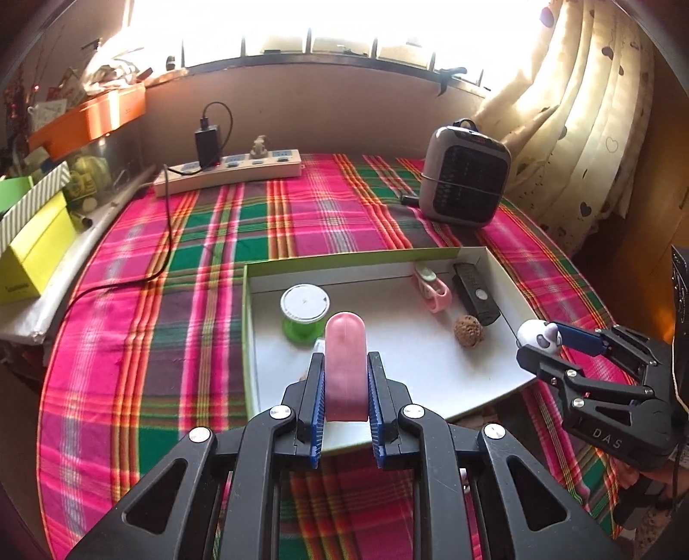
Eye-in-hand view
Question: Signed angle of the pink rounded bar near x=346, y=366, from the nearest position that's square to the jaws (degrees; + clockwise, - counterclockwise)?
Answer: -2

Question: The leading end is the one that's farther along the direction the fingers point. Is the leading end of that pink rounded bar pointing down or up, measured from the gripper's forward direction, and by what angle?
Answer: Up by 48 deg.

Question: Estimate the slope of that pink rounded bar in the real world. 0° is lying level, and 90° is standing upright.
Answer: 15 deg.

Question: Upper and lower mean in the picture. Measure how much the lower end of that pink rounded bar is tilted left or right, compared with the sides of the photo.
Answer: Right by 2 deg.

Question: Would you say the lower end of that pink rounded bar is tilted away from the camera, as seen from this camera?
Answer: No.

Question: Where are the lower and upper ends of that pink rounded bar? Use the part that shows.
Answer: x=348, y=421 and x=344, y=312

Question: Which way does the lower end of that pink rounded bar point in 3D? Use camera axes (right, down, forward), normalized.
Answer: [0.03, 0.87, -0.49]

